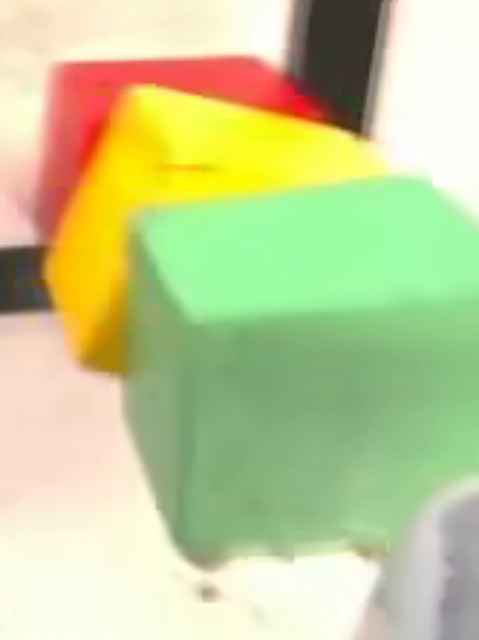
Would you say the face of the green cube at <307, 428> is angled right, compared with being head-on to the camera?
Yes
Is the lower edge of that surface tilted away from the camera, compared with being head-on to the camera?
Yes
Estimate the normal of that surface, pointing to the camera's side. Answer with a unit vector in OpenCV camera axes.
(0.28, 0.39, -0.88)
